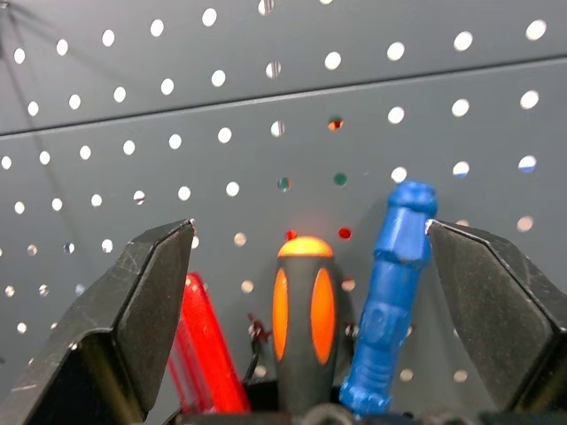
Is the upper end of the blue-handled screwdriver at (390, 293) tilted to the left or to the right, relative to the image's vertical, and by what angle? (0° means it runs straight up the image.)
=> 13 degrees to the right.
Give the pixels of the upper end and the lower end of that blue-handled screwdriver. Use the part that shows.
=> (415, 181) and (362, 415)
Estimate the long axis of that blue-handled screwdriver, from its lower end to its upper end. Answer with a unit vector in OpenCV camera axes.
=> (0.23, -0.97, 0.03)
